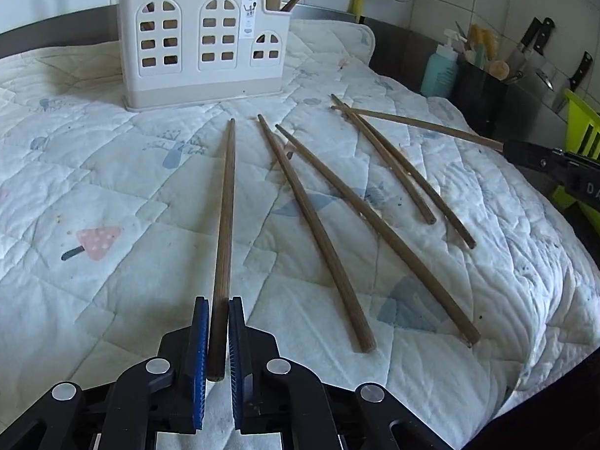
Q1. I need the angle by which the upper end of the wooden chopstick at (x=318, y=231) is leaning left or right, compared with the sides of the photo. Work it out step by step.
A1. Ends: upper (x=257, y=115); lower (x=369, y=351)
Result: Left by 25 degrees

